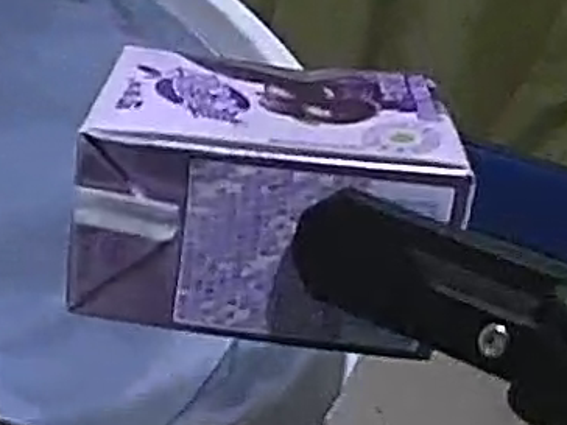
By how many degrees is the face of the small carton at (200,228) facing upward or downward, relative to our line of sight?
Downward by 23 degrees

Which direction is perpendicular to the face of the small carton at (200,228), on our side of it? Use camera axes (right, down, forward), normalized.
[-0.01, 0.38, -0.92]

